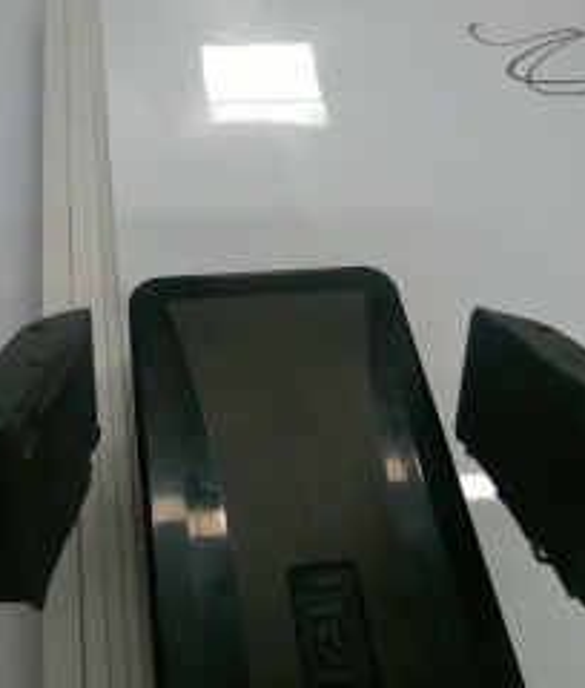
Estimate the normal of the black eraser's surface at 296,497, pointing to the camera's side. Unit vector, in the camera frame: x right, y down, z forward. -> [0.16, -0.51, -0.85]
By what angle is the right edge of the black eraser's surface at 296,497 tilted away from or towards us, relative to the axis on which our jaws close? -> away by 3 degrees
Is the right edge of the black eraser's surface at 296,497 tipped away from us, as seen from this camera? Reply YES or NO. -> YES
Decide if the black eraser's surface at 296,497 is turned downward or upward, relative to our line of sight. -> up
